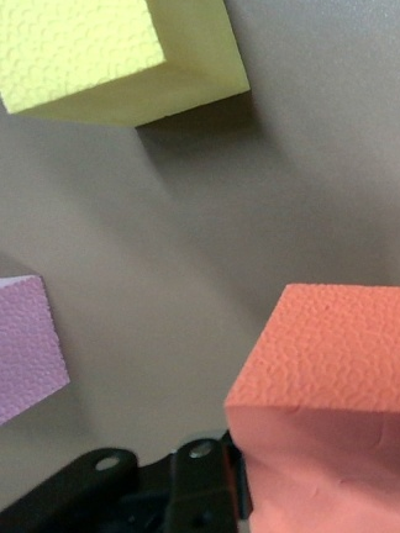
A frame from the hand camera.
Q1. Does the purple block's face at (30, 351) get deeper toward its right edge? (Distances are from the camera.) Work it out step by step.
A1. Normal (right, down, forward): (0.90, -0.11, -0.43)
Result: yes

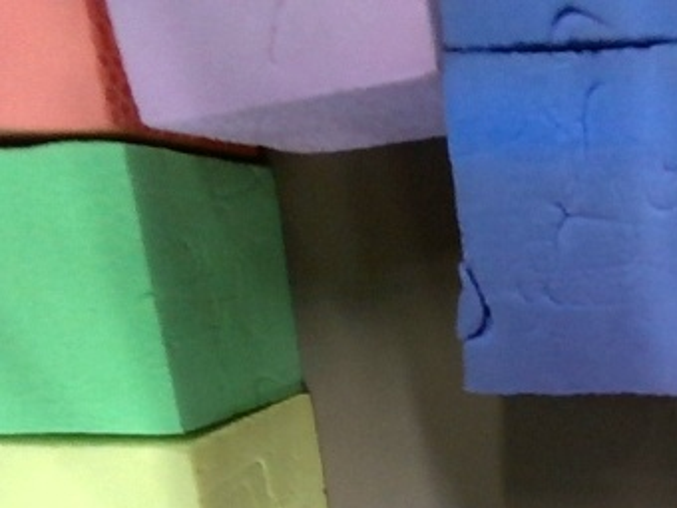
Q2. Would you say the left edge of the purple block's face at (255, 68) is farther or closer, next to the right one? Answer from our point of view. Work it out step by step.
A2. Normal (right, down, forward): (-0.46, 0.10, -0.88)
Result: farther

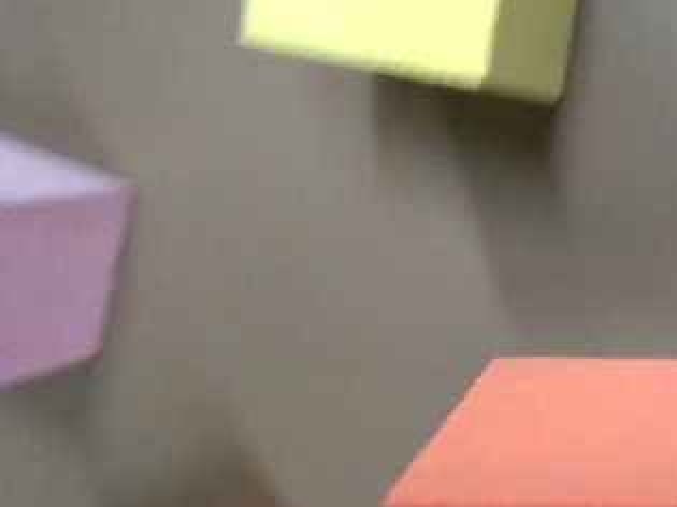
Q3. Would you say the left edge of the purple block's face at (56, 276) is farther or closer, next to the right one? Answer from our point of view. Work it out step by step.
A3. Normal (right, down, forward): (0.88, 0.31, -0.36)
Result: closer

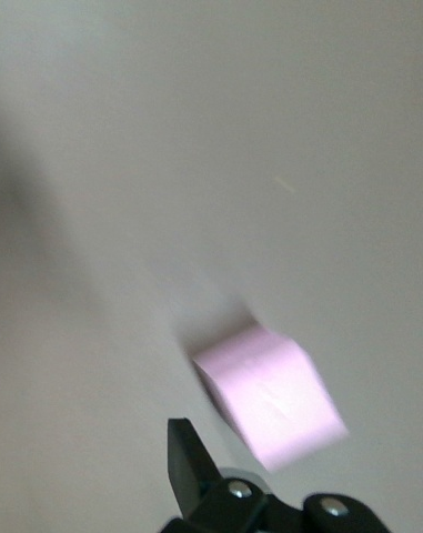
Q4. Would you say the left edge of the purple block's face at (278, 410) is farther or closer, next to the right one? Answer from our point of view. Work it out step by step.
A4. Normal (right, down, forward): (0.27, 0.03, -0.96)
Result: closer

